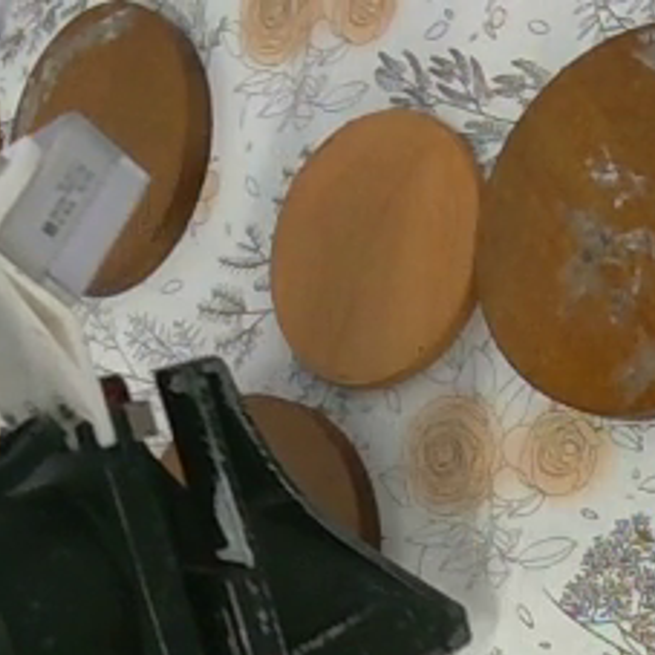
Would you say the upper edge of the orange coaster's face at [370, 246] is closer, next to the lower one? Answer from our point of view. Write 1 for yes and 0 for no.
0
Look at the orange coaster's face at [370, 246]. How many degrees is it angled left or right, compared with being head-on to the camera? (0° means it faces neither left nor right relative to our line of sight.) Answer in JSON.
{"direction": "left", "degrees": 41}
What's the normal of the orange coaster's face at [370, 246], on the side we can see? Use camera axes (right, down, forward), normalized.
[-0.65, -0.22, -0.72]
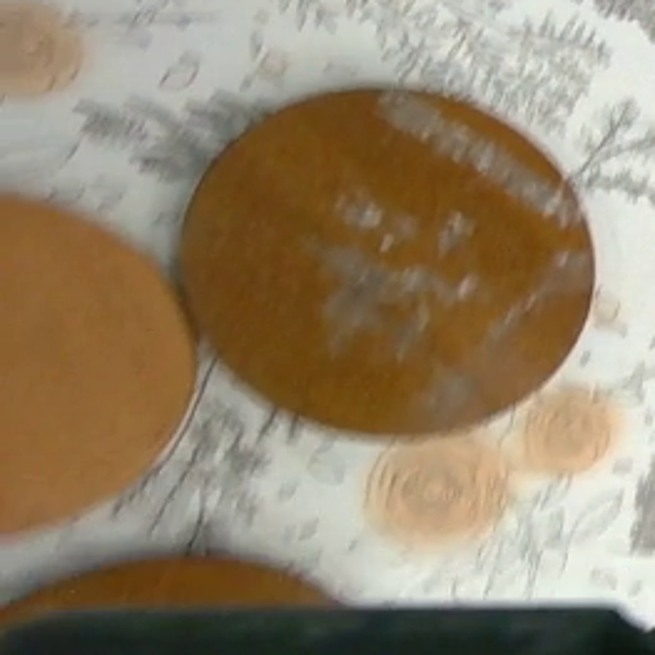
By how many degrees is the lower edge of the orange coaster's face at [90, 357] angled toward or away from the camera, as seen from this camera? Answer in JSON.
{"direction": "toward", "degrees": 4}
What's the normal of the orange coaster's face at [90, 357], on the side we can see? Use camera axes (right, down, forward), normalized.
[0.03, -0.08, -1.00]
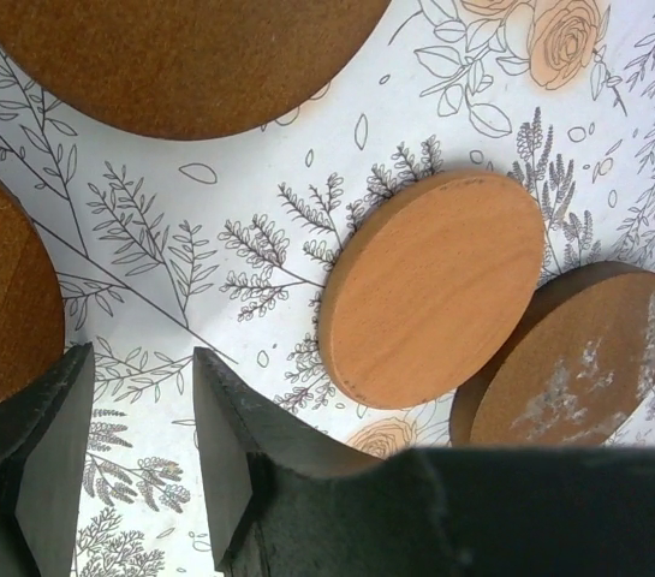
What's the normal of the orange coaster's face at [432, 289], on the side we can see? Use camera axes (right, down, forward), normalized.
[0.55, 0.40, -0.73]
